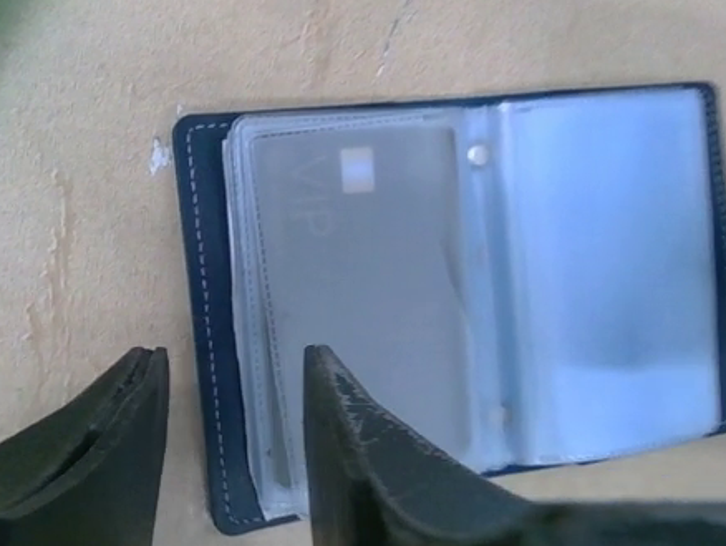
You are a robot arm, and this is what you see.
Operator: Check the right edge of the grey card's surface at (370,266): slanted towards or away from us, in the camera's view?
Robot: Away from us
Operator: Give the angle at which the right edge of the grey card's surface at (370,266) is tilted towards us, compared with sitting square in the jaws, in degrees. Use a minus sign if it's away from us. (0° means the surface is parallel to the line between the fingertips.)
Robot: -15
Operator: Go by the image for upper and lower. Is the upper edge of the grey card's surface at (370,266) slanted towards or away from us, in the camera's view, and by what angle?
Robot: 4° towards us
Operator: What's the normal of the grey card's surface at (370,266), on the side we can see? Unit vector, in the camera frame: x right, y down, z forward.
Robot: (0.39, 0.07, -0.92)
